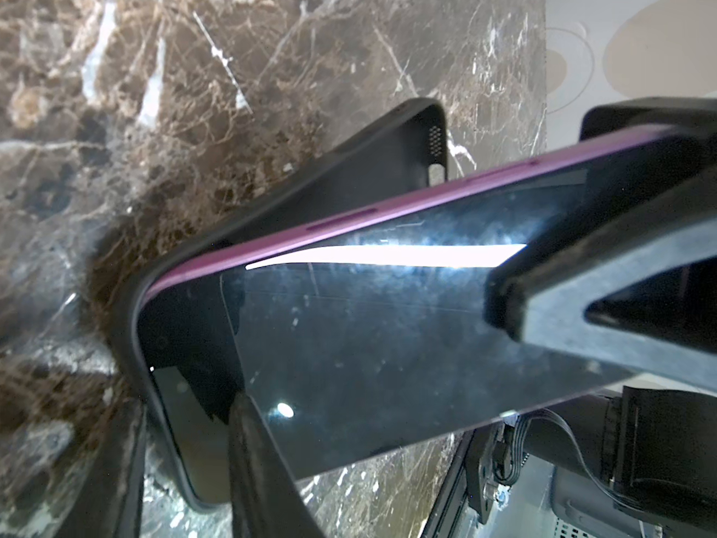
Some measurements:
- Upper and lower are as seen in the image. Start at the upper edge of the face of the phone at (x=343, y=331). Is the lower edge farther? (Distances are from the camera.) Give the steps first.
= Normal (right, down, forward): x=0.47, y=0.36, z=-0.80
Result: Yes
